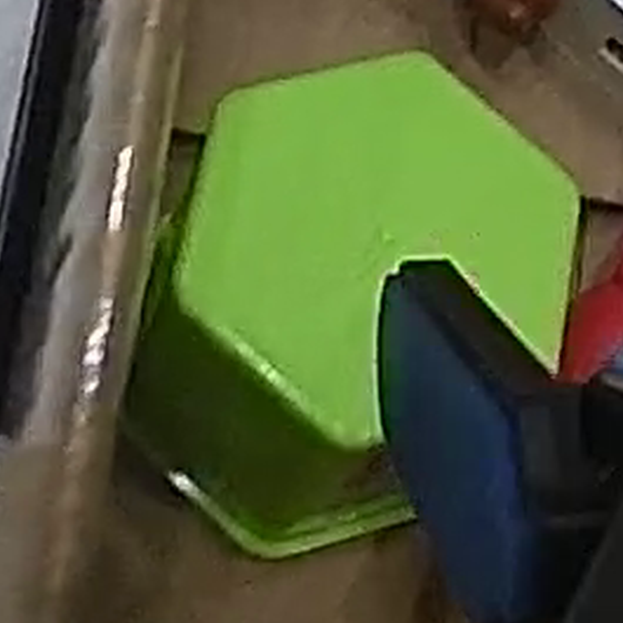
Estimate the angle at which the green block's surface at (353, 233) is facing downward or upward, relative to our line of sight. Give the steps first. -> Normal (right, down, forward): (0.23, -0.27, -0.94)
Result: Upward by 19 deg
